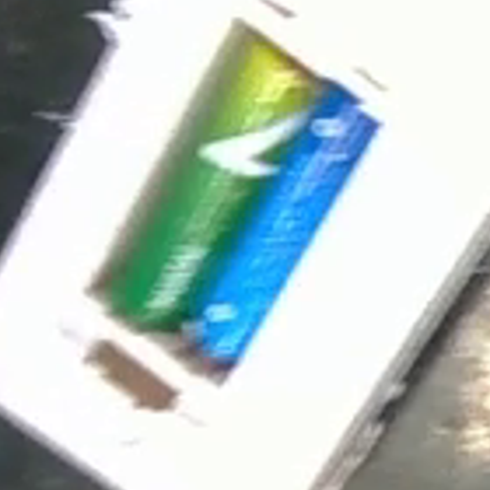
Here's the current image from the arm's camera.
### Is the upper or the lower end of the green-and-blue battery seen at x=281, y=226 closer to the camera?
Upper

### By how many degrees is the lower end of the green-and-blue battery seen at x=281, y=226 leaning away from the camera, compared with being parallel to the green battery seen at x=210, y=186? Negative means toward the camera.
0

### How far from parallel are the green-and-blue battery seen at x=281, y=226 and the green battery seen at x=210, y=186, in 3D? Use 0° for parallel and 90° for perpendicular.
1°

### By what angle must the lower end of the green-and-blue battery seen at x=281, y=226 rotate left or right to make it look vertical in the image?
Turn it right by 31°

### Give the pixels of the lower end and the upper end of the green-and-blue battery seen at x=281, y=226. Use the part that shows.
x=202, y=358 and x=358, y=98

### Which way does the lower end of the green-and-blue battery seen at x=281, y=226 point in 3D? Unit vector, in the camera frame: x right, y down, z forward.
x=-0.40, y=0.74, z=0.54

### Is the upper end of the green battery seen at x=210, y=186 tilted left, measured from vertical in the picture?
No

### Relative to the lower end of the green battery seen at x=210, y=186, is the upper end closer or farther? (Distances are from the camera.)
Closer

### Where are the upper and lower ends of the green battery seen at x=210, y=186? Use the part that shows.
x=287, y=54 and x=130, y=323

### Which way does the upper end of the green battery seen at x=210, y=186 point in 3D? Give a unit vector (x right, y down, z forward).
x=0.41, y=-0.74, z=-0.53

